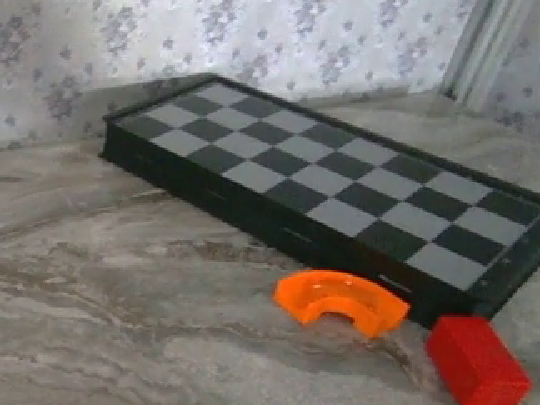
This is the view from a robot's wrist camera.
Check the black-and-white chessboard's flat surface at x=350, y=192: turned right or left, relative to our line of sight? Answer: Right.
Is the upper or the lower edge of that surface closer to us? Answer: Lower.
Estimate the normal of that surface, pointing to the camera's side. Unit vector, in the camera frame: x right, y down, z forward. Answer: [0.22, -0.84, -0.50]
